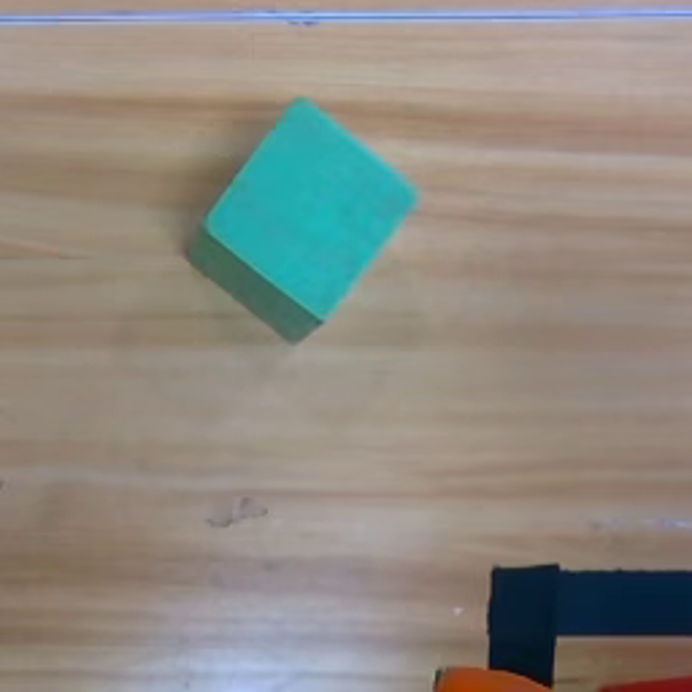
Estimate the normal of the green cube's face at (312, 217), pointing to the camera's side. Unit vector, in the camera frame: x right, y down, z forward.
[0.22, -0.16, -0.96]
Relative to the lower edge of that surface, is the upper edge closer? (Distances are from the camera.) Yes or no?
no
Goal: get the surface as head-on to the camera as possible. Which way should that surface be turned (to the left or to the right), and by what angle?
turn it 11 degrees to the left
